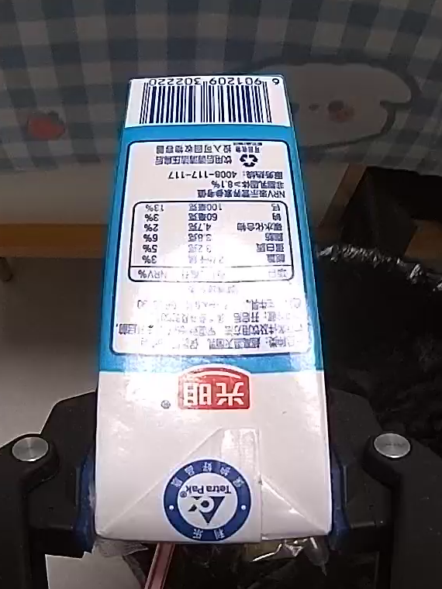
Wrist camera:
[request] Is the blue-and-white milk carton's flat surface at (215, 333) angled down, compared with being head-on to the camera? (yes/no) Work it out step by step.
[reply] Normal (right, down, forward): x=0.04, y=-0.39, z=-0.92
Result: No.
